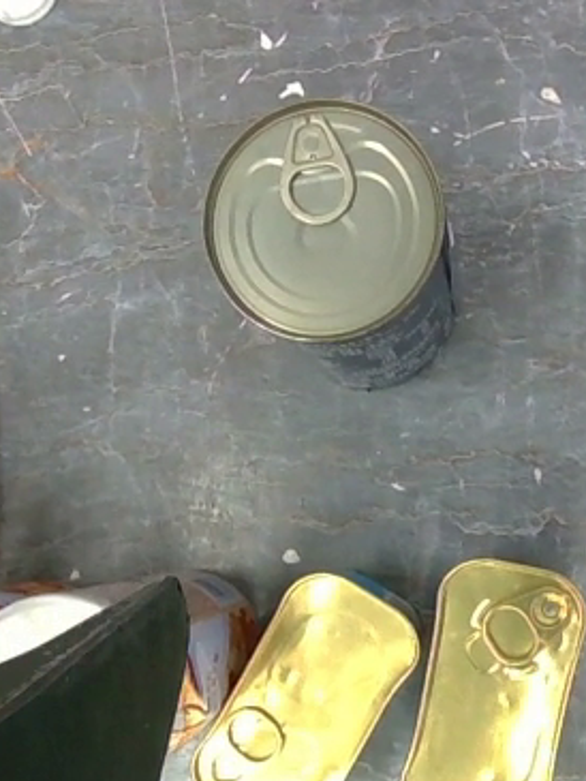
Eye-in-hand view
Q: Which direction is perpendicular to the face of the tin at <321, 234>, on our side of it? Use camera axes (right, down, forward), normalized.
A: [-0.22, -0.11, -0.97]
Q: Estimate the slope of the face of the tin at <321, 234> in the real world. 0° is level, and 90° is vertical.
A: 2°
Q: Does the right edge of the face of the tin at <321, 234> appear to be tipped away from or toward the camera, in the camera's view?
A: Toward
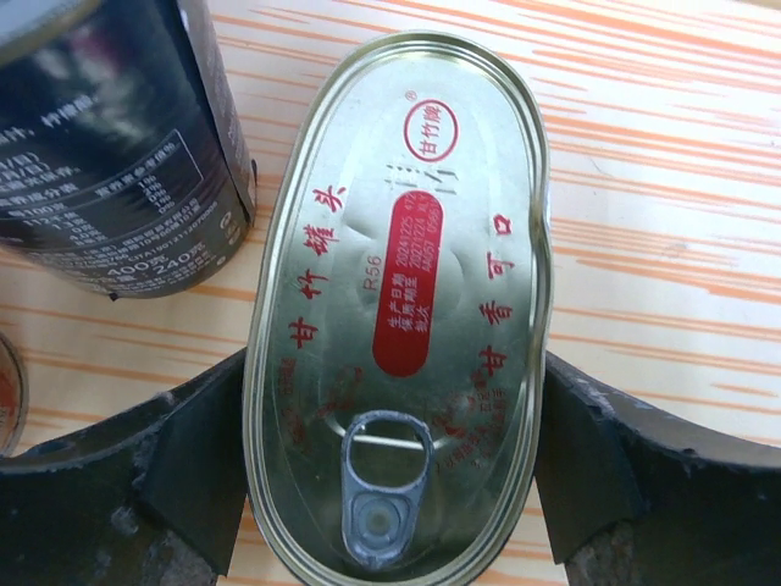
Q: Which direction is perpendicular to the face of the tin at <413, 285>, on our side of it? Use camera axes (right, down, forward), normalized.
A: [0.05, -0.28, -0.96]
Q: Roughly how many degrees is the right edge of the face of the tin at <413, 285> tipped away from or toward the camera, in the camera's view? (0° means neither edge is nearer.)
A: Away by 6°
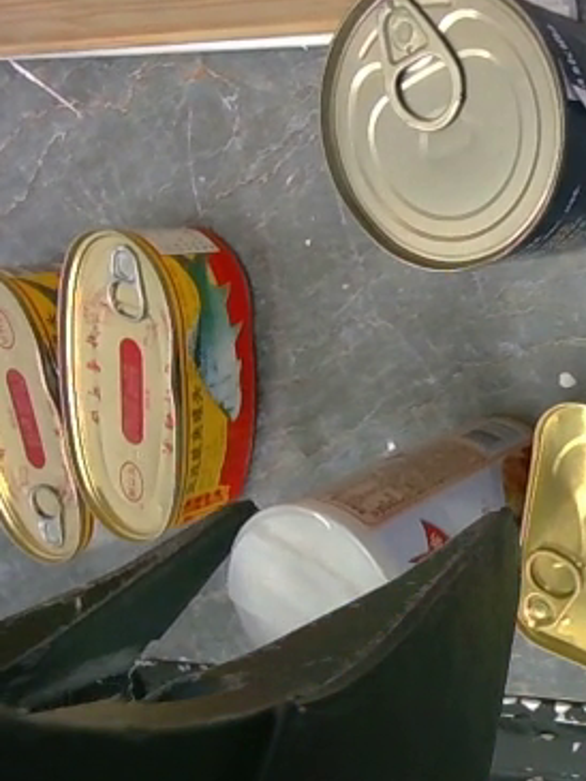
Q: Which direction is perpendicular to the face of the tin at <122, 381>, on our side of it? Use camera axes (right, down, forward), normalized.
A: [-0.68, 0.22, -0.70]
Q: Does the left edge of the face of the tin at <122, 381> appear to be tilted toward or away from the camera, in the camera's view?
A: Away
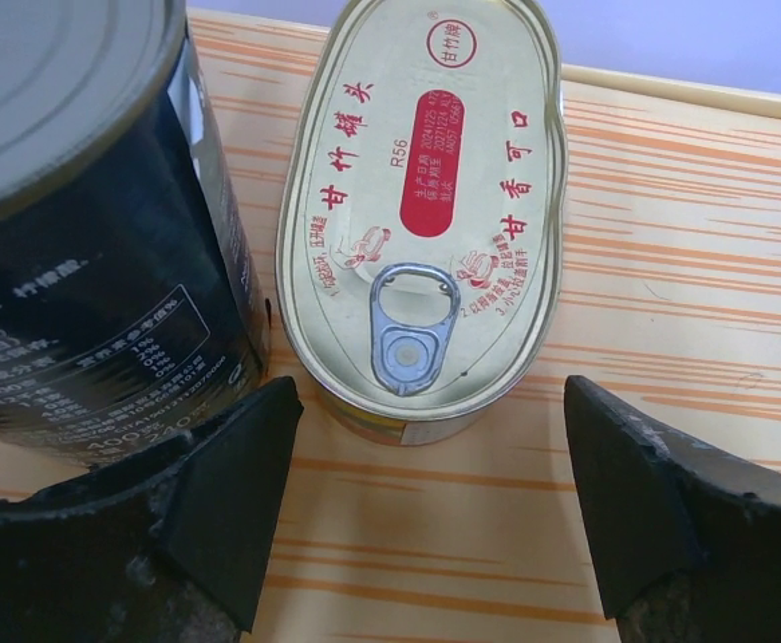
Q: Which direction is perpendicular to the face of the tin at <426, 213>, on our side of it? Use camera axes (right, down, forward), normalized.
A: [0.03, -0.39, -0.92]
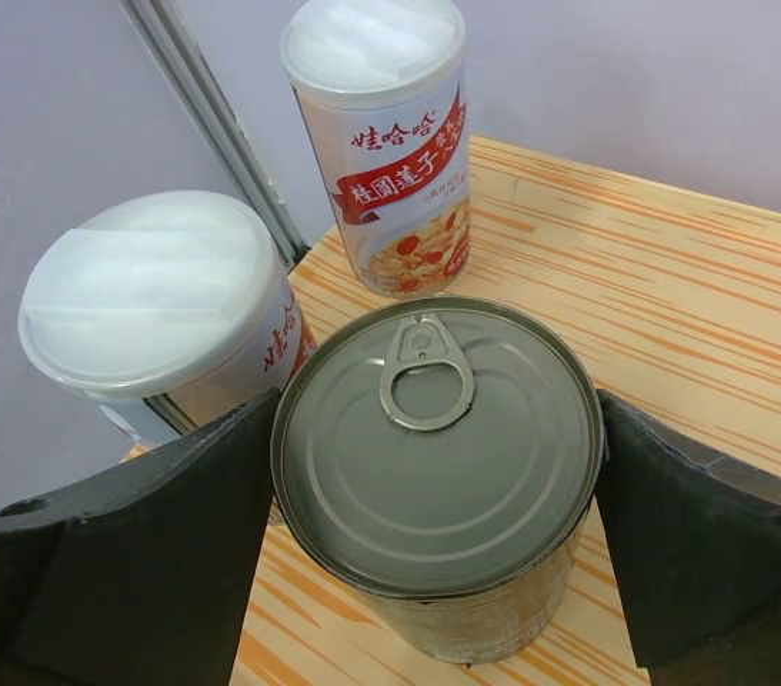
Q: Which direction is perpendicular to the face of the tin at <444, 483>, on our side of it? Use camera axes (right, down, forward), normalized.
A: [-0.19, -0.57, -0.80]
